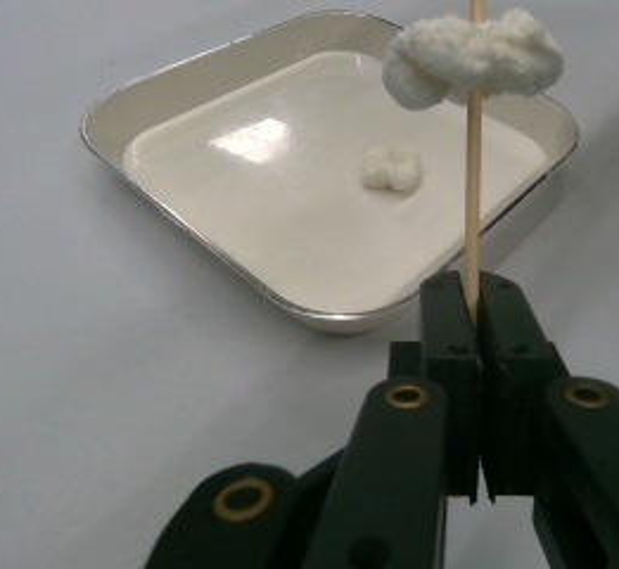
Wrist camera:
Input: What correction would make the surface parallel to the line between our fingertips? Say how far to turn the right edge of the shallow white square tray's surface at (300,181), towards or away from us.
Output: Turn it towards us by 5 deg
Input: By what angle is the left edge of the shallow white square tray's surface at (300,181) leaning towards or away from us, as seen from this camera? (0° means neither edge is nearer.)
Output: Away by 6 deg
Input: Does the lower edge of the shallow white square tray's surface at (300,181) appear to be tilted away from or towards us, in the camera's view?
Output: Towards
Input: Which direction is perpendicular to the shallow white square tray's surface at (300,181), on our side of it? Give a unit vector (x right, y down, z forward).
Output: [-0.06, -0.62, -0.78]
